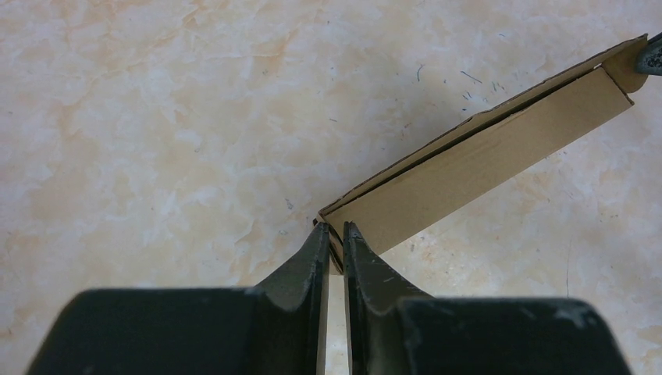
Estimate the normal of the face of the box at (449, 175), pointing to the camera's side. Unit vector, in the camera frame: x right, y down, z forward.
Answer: (0.13, -0.11, -0.99)
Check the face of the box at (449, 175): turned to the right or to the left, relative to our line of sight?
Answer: To the right.
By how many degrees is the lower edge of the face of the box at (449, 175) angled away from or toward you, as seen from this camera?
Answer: 9° toward me.
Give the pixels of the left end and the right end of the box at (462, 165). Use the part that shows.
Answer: (322, 246) and (659, 52)
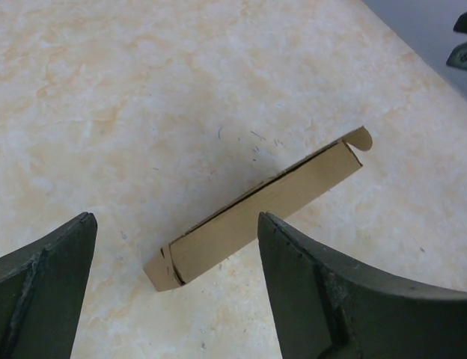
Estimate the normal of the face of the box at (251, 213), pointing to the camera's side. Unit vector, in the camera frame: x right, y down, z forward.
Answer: (0.38, -0.27, -0.89)
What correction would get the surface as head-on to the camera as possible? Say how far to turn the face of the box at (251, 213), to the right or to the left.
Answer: Turn it 26° to the left.
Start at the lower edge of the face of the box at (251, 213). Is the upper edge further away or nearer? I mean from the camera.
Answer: Further away.
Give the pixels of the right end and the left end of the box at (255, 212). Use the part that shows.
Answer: (370, 134) and (151, 281)
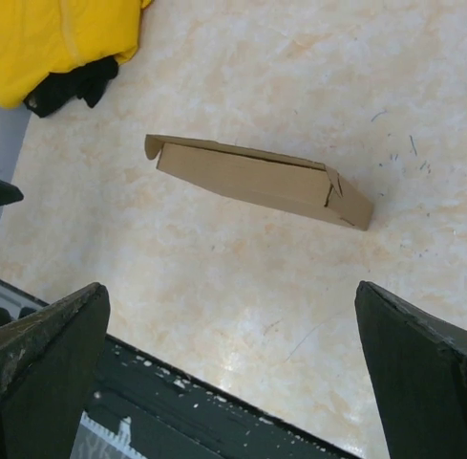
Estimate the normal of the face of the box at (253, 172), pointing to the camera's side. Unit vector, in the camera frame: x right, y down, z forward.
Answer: (-0.55, -0.02, -0.84)
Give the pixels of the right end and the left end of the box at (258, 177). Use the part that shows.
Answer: (374, 207) and (143, 148)
